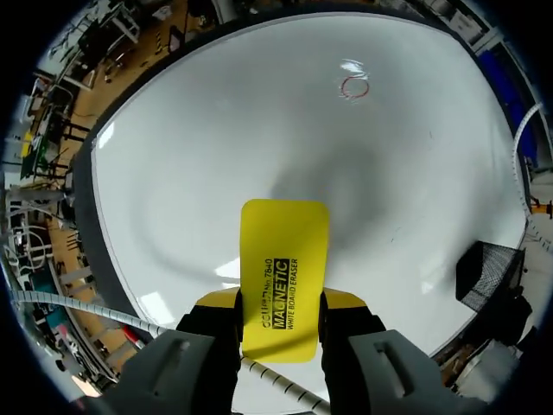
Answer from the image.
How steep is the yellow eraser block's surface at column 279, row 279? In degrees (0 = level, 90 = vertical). 7 deg
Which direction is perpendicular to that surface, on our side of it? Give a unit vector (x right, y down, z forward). (-0.03, -0.09, -1.00)
